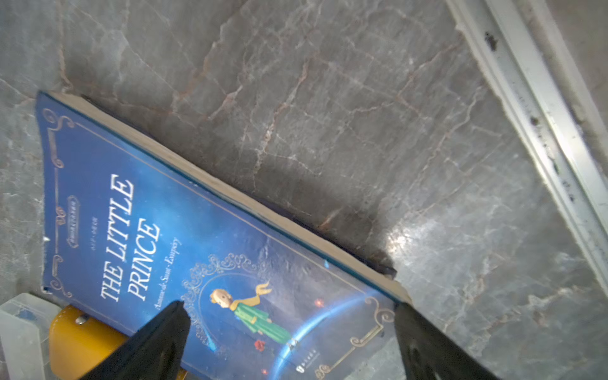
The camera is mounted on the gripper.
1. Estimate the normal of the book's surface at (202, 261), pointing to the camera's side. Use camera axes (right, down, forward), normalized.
[-0.17, 0.37, -0.91]
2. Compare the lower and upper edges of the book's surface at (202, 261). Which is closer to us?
The upper edge
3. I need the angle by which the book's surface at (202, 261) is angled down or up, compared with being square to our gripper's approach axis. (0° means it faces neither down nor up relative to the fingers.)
Up by 5 deg
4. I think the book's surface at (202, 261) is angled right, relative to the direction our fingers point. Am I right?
No
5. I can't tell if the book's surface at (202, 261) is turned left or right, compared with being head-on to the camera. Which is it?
Left
